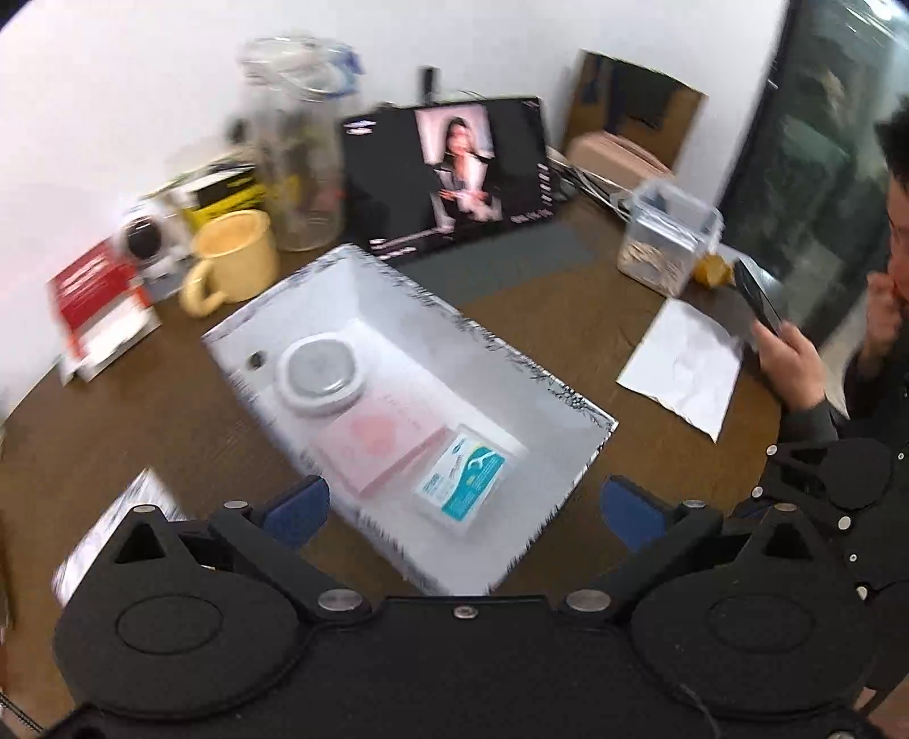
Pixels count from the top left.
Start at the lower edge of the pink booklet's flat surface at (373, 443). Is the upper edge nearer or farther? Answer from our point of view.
Farther
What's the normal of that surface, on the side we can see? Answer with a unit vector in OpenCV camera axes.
x=0.02, y=-0.58, z=-0.82
